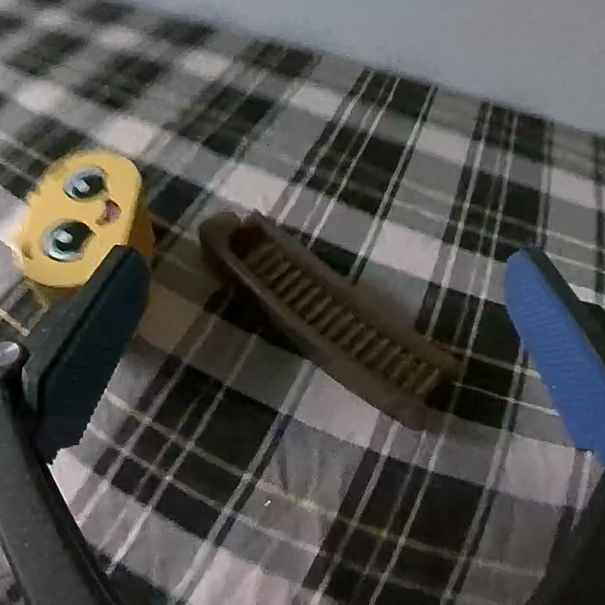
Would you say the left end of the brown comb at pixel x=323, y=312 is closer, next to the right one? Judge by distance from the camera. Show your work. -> Ends: left x=214, y=210; right x=438, y=407
Axis, right to left (right, down, forward): (-0.68, -0.64, 0.35)
Result: No.
